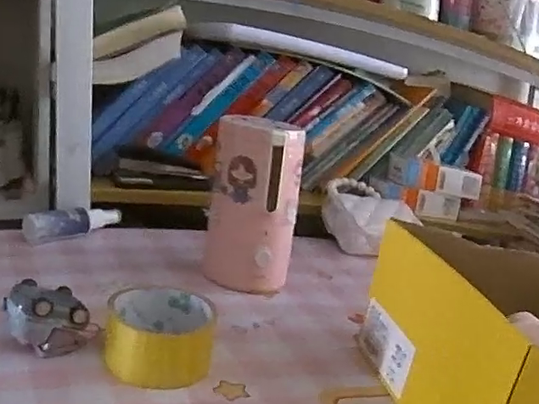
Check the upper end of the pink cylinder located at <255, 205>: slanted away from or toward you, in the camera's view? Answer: Toward
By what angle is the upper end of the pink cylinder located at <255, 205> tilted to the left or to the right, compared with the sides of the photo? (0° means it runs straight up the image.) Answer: Right by 7 degrees
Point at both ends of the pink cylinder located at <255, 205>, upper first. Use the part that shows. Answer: <265, 118> and <243, 291>
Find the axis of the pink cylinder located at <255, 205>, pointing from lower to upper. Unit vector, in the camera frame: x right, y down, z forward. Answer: [0.15, -0.96, -0.23]
